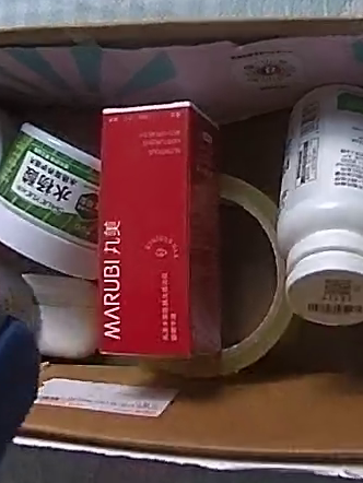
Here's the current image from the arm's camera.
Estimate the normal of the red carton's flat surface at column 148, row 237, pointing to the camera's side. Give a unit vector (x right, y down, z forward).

[-0.35, -0.08, -0.93]

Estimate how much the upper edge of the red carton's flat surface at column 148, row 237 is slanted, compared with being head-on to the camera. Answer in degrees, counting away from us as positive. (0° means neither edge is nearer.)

6

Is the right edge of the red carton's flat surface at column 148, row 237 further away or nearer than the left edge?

nearer

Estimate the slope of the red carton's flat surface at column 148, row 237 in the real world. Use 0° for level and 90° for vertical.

2 degrees

